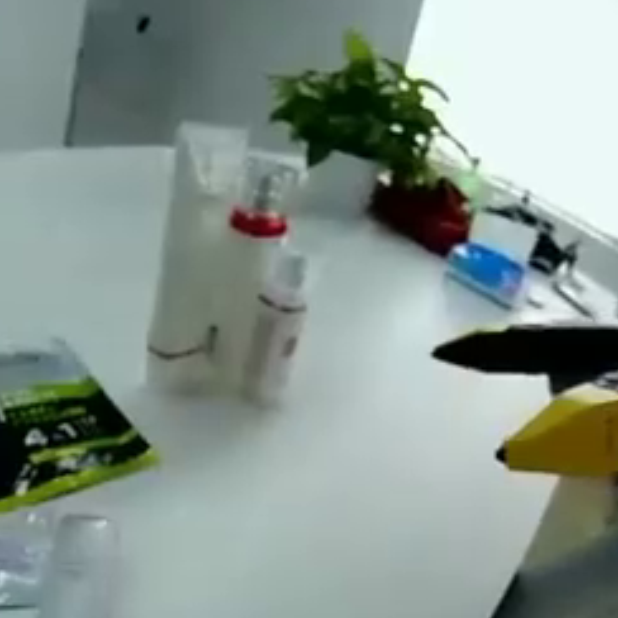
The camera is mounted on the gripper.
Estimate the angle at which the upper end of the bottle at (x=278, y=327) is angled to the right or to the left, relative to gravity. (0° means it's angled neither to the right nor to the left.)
3° left
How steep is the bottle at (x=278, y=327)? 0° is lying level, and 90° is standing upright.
85°
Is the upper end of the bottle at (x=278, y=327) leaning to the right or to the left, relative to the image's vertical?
right
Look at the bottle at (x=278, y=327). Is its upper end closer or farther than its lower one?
closer
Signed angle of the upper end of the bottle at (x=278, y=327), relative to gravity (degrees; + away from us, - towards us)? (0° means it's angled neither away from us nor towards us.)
4
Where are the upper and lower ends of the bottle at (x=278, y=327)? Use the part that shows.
(x=295, y=250) and (x=260, y=403)
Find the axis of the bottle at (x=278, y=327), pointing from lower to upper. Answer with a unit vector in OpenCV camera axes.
x=0.23, y=-0.92, z=-0.32
